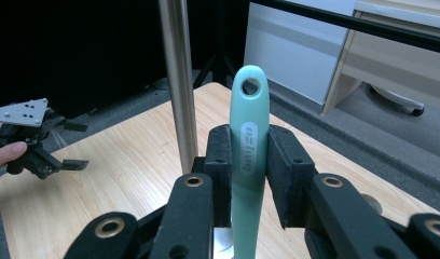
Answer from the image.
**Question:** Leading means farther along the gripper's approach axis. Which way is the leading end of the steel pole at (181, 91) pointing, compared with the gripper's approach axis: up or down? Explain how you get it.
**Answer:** Ends: lower (190, 172); upper (171, 0)
Axis, upper to lower (right, down, forward): (-0.02, 0.72, 0.69)
Fingers: (0.03, -0.31, 0.95)
Result: down

